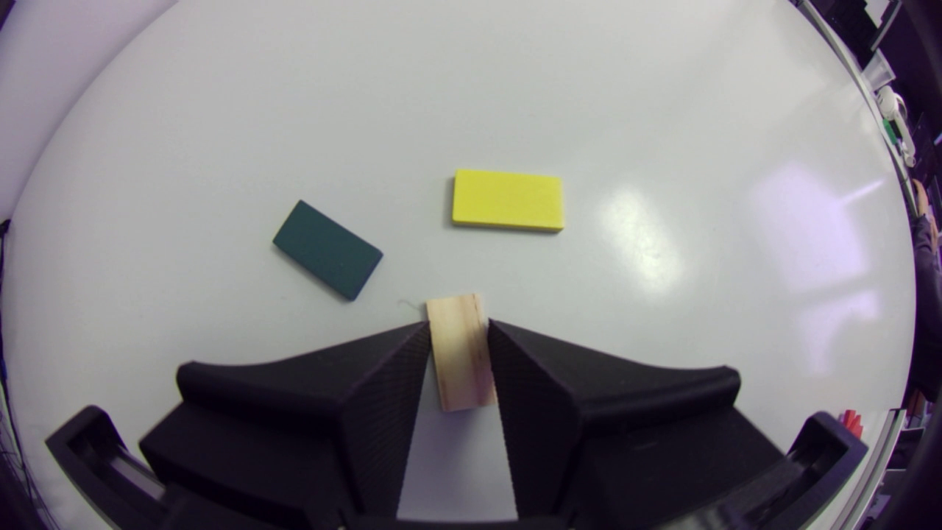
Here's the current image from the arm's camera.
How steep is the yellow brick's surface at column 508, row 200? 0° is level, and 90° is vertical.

2 deg

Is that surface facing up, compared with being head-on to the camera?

yes

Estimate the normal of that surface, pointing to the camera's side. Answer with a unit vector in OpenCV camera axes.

(0.05, -0.16, -0.99)

